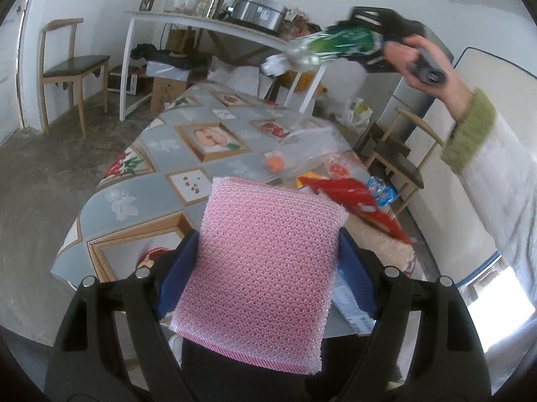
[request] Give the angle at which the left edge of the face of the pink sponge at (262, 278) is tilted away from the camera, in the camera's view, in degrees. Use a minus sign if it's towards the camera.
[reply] 4
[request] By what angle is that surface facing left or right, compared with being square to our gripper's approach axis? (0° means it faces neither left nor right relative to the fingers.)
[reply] 5° left.
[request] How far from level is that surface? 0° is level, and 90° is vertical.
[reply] 36°.
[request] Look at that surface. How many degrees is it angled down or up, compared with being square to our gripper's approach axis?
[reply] 41° up.
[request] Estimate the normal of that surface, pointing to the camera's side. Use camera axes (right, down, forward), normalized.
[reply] x=-0.05, y=-0.34, z=-0.94
